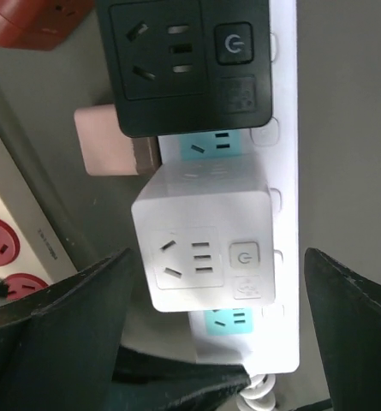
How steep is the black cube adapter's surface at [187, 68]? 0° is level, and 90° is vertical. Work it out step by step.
Normal (right, down, forward): (-0.07, 0.41, -0.91)
Up: (-0.09, 0.39, -0.92)
Result: 2°.

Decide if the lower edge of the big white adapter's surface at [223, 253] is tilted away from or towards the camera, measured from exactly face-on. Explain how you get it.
Normal (right, down, forward): (-0.09, 0.37, -0.92)
Result: Away.

